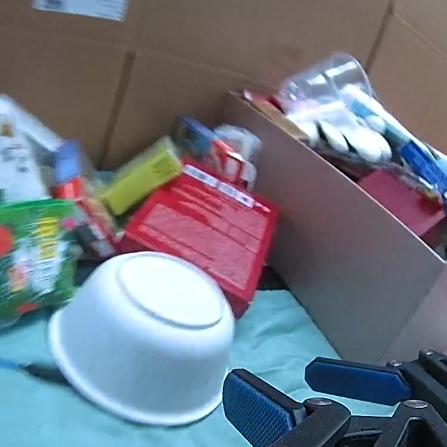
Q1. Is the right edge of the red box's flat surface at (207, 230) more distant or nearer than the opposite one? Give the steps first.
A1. Normal (right, down, forward): (0.41, -0.72, -0.56)
Result: more distant

